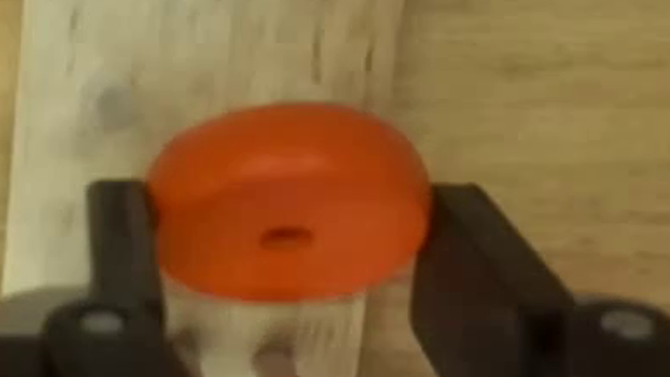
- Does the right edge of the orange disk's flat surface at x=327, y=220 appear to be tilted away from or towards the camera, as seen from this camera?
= away
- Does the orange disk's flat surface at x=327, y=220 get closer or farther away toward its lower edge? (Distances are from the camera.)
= farther away
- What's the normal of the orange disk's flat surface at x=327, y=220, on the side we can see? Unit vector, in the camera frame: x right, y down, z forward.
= [0.13, 0.68, -0.72]
